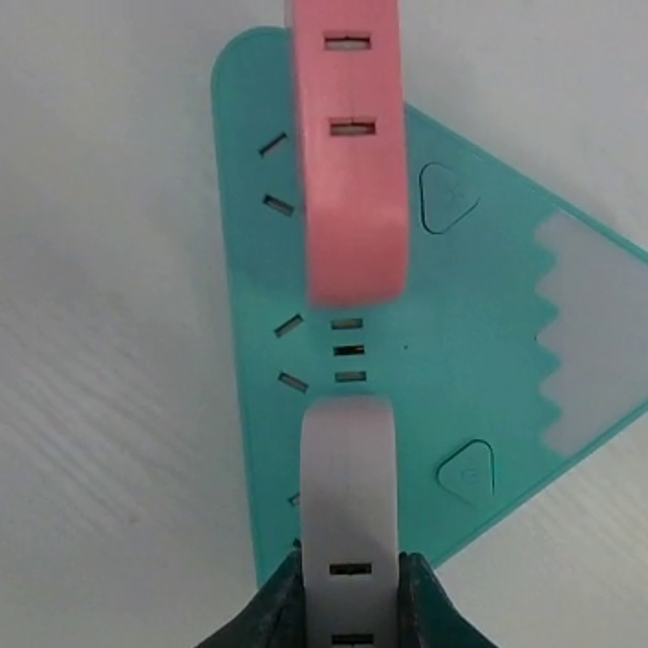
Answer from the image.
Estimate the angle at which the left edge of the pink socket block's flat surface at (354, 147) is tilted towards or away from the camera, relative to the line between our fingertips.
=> away from the camera by 1 degree
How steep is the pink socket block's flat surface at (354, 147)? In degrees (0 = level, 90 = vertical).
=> 17 degrees
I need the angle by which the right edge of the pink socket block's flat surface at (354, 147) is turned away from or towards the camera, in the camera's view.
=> towards the camera by 4 degrees
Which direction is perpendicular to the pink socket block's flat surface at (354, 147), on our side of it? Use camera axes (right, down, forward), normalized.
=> [-0.10, 0.24, -0.97]
